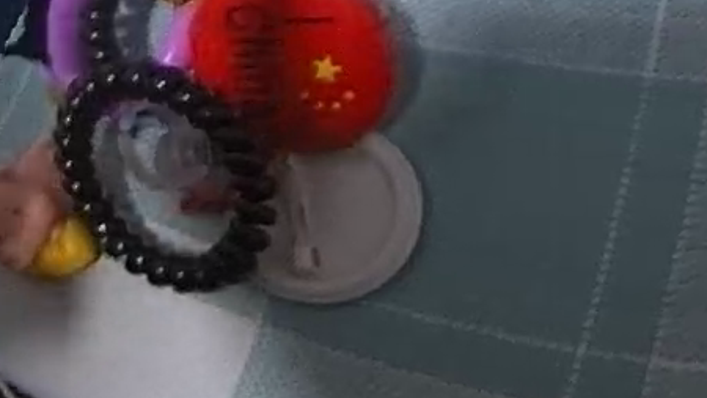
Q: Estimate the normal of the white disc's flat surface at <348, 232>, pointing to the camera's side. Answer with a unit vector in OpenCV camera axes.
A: [-0.32, -0.25, -0.91]
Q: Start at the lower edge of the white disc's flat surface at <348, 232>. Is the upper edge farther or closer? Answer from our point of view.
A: Farther
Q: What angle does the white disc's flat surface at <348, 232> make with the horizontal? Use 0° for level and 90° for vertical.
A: 1 degree
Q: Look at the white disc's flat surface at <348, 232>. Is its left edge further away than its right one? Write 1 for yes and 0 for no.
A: 1
